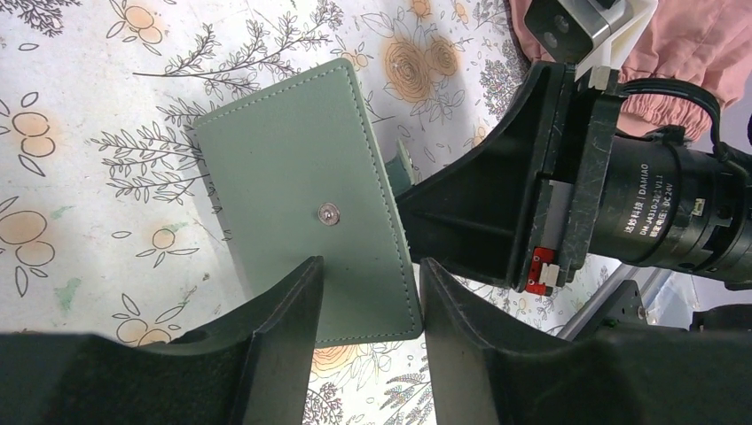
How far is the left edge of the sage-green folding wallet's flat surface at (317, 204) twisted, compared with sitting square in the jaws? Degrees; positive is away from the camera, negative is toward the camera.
15
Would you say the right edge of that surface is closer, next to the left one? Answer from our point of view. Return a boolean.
true
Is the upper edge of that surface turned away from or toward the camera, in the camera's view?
toward
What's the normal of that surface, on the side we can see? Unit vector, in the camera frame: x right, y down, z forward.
x=-0.27, y=0.18, z=-0.95
